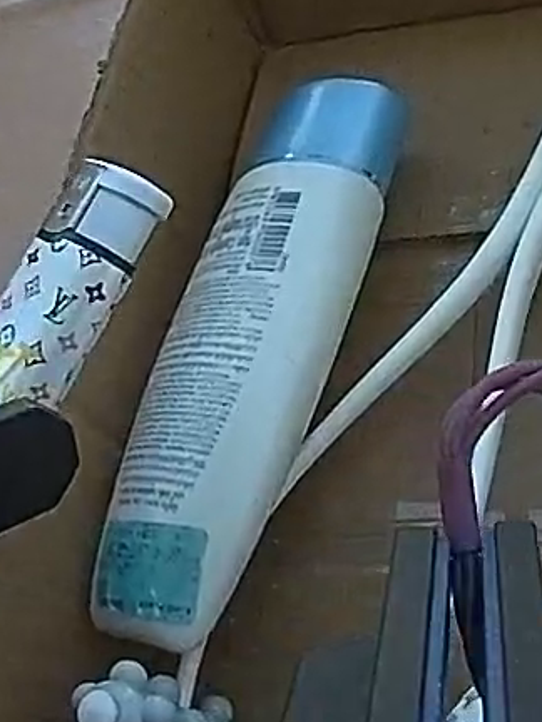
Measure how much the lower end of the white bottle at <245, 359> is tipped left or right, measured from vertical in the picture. 21 degrees left
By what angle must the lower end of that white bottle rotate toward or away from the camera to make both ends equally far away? turn it 22 degrees away from the camera
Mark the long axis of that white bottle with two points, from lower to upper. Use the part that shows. <138, 645> and <362, 75>
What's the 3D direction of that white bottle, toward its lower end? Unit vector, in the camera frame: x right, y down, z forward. [-0.34, 0.88, -0.34]
